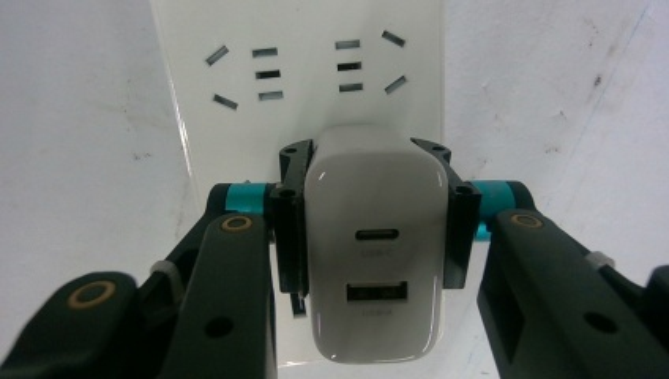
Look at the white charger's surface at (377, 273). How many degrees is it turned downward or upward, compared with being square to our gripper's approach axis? Downward by 2°
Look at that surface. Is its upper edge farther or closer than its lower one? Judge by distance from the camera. Closer
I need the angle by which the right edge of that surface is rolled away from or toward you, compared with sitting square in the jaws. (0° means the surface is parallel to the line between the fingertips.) 0°
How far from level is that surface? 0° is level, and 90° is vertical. 5°
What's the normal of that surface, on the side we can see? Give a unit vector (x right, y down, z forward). x=0.00, y=0.33, z=-0.94
